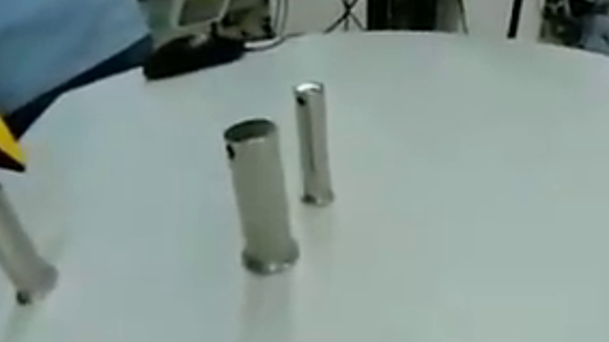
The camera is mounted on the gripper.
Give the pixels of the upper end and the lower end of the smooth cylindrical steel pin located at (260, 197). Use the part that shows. (247, 121) and (275, 273)
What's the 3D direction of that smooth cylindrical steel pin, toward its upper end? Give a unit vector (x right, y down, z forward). x=-0.09, y=-0.85, z=-0.52
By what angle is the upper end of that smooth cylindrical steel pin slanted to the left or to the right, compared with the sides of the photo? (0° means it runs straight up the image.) To the left by 11 degrees.
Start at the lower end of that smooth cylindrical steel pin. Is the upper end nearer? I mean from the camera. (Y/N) Y
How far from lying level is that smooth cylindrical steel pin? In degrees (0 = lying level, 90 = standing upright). 89 degrees.
